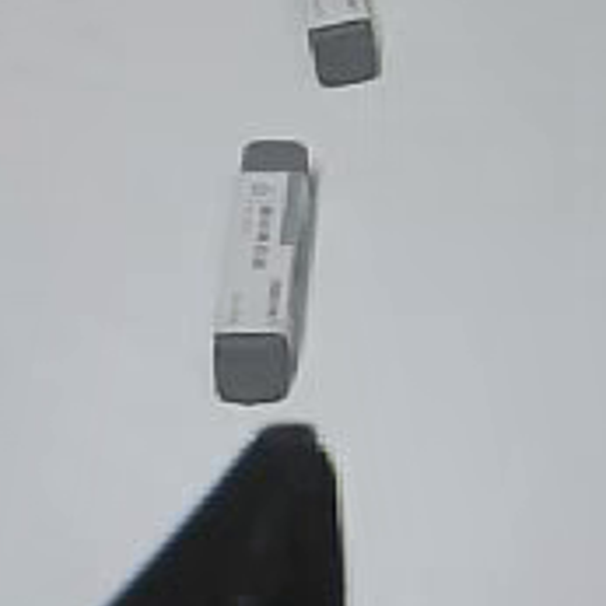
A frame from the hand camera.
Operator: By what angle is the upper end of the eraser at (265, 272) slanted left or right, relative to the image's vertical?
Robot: 8 deg right
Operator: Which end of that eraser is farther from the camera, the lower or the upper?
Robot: upper
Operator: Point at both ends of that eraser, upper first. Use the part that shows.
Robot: (284, 141) and (247, 405)
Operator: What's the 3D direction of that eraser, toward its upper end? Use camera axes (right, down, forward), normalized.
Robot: (0.10, -0.87, 0.48)
